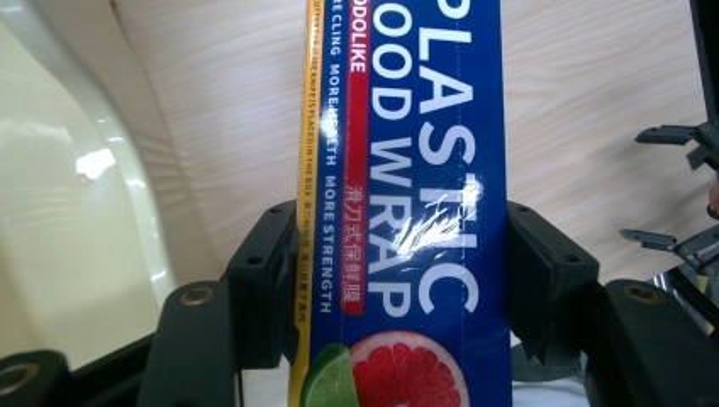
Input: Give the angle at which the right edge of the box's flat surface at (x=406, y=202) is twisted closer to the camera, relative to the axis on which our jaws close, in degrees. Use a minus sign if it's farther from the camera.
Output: -5
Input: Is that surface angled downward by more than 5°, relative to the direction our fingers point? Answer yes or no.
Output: No
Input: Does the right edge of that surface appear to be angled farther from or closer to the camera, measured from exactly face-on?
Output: Farther from the camera
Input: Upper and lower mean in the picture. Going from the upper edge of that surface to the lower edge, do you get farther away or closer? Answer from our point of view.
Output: Closer
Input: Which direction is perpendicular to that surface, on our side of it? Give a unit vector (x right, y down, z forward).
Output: (0.08, -0.18, -0.98)
